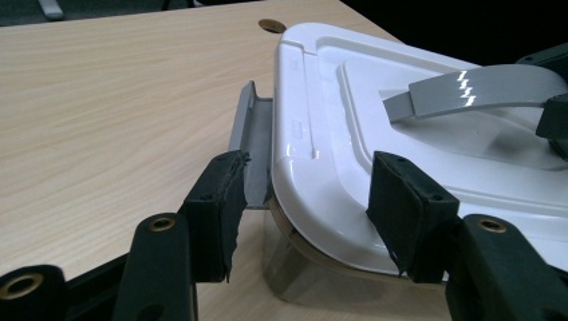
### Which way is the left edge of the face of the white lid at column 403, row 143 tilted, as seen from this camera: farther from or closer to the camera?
closer to the camera

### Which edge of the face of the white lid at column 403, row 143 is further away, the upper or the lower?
the upper edge

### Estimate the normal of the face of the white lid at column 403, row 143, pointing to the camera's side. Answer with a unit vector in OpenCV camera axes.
(0.25, -0.57, -0.78)

